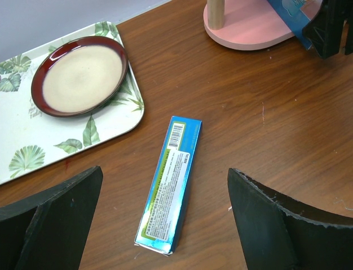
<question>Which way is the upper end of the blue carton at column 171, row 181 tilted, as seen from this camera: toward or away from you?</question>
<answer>Away from me</answer>
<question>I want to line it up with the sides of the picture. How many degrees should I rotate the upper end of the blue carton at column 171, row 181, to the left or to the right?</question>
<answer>Turn it 11° to the left</answer>
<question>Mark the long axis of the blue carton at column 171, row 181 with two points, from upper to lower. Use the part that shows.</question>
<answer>column 183, row 116 and column 156, row 253</answer>
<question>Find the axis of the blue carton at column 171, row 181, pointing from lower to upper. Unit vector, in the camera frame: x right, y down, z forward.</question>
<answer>x=0.18, y=-0.91, z=0.38</answer>
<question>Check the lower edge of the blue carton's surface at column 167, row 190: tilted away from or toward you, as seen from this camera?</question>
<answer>Toward me</answer>
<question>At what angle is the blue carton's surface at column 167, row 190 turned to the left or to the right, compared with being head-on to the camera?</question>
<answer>11° to the left</answer>
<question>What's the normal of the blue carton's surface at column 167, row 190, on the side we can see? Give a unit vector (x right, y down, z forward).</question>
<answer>x=-0.15, y=-0.41, z=-0.90</answer>
